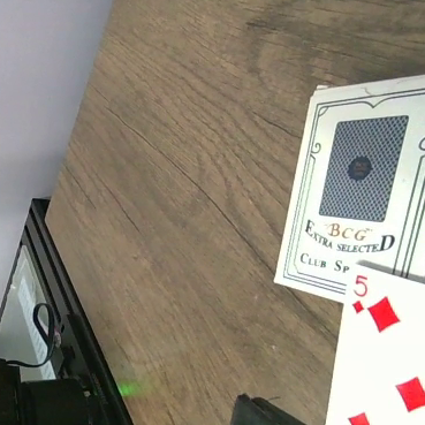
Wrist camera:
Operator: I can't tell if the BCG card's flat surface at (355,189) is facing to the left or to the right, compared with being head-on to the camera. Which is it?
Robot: Left.
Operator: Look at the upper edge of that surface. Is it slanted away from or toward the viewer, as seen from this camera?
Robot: Away.
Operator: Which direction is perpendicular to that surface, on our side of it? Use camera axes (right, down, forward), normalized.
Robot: (-0.76, -0.09, -0.65)
